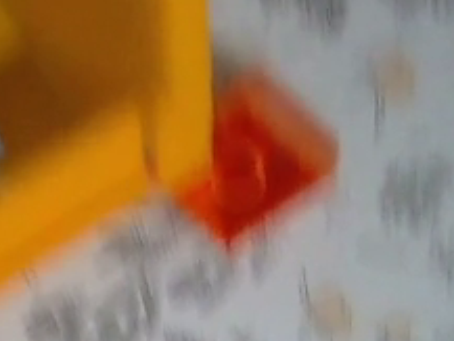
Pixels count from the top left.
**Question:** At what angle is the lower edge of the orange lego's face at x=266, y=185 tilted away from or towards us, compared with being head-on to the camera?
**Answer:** Away by 23°

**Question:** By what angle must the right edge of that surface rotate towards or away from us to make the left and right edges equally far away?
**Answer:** Turn it away from us by 6°

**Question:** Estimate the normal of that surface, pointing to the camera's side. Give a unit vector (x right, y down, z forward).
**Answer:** x=-0.13, y=0.37, z=-0.92

